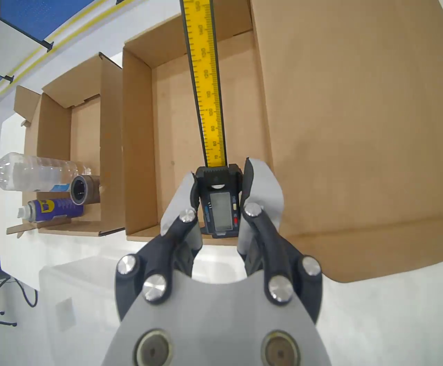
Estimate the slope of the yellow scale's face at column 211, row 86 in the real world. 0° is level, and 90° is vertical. 40 degrees
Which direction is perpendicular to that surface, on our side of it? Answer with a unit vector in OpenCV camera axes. x=0.04, y=0.56, z=-0.83
